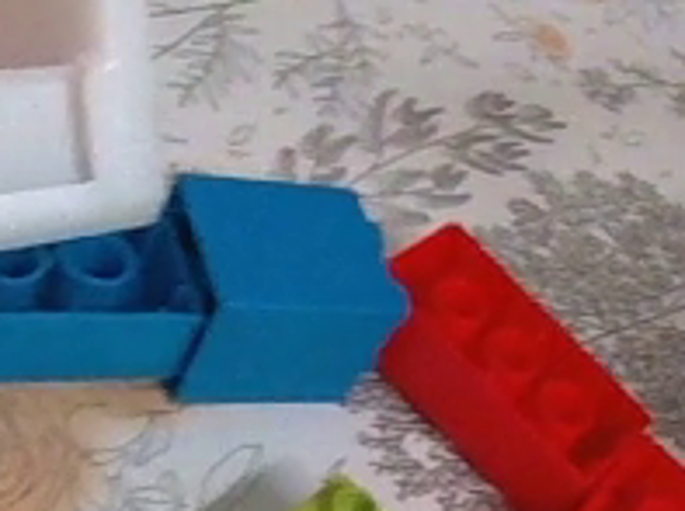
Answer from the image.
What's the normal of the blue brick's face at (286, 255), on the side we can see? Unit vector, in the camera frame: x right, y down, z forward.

(0.41, -0.63, -0.66)

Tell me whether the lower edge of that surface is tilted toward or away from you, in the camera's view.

Toward.

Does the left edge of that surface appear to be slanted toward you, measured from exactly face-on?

Yes.

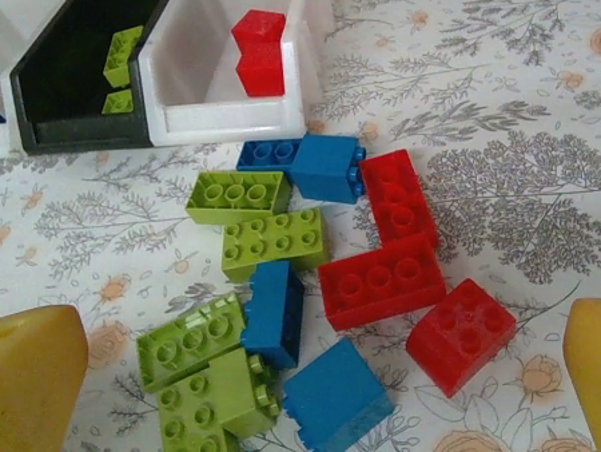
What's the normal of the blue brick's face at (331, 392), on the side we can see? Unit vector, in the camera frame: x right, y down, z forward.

(-0.28, -0.48, -0.83)

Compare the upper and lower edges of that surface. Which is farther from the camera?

Upper.

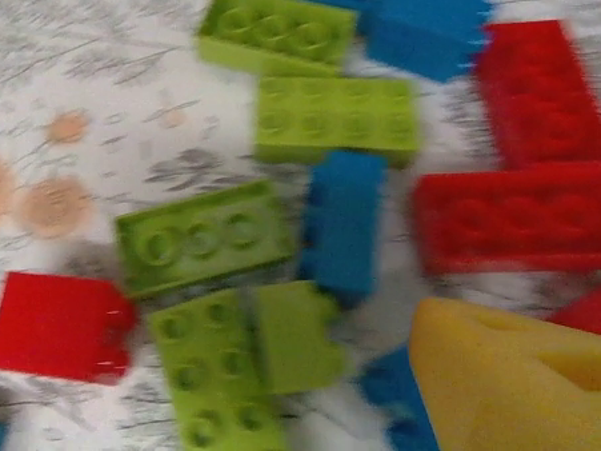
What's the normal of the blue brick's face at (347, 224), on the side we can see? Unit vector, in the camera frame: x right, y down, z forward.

(0.08, -0.30, -0.95)

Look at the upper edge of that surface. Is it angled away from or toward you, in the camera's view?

Away.

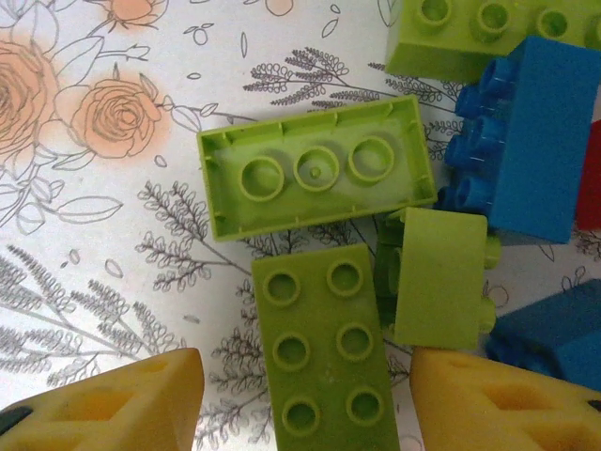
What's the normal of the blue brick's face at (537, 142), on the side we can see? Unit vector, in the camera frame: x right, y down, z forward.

(-0.03, -0.07, -1.00)

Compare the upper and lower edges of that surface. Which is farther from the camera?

Upper.

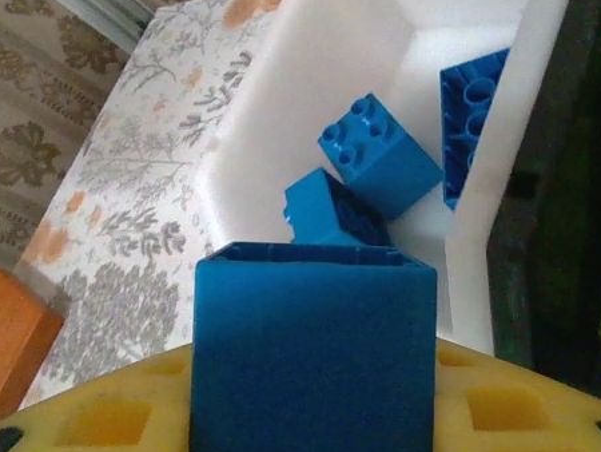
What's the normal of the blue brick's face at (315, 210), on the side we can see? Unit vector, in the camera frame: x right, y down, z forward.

(-0.60, -0.26, -0.75)

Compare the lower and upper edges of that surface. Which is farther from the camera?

Upper.

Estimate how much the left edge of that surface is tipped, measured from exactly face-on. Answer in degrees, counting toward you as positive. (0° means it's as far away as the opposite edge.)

-37

